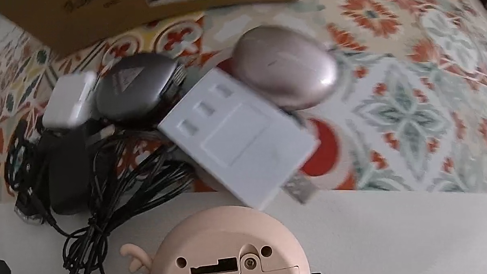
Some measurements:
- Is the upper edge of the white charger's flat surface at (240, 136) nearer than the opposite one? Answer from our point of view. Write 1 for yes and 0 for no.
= 0
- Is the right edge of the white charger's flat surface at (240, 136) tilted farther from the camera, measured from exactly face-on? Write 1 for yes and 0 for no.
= 0
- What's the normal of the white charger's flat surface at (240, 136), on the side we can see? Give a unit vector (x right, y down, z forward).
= [-0.14, -0.34, -0.93]
